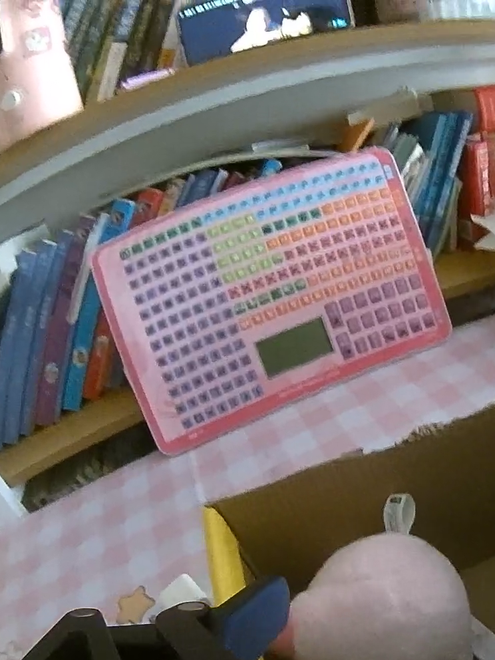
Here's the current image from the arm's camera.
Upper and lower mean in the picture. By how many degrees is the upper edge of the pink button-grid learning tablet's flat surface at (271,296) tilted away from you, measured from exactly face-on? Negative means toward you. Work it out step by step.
Normal (right, down, forward): (0.01, -0.06, -1.00)
Result: 7
